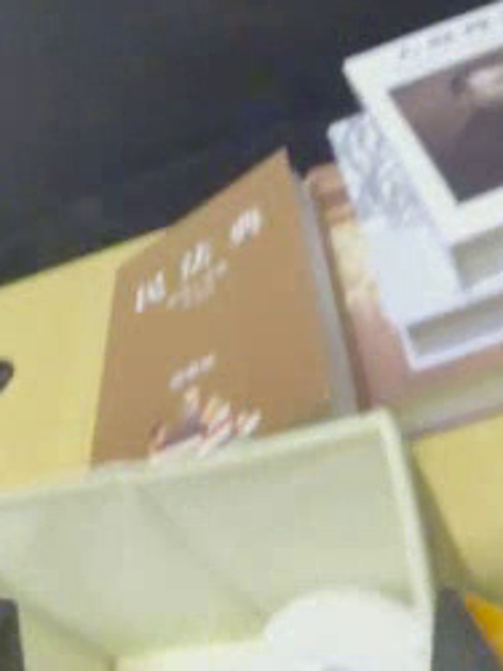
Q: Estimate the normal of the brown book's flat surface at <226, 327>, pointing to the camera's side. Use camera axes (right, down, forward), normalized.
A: [-0.64, -0.57, -0.51]
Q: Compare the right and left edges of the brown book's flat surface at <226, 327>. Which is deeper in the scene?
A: left
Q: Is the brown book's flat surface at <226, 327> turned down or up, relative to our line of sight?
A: up
